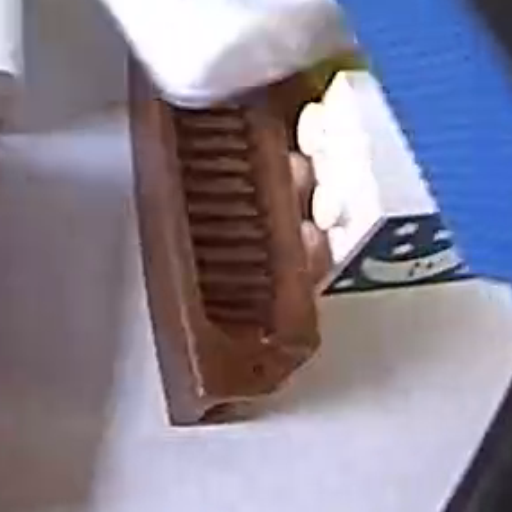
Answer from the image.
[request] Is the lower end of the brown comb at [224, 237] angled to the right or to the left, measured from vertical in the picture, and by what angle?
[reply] 8 deg right.
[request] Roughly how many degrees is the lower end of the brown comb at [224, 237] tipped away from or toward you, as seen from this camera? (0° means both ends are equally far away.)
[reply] 28 deg toward.
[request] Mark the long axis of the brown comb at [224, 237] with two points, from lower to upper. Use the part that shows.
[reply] [248, 416] and [196, 55]
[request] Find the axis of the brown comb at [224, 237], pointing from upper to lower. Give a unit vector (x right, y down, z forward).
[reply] [0.17, 0.89, -0.43]
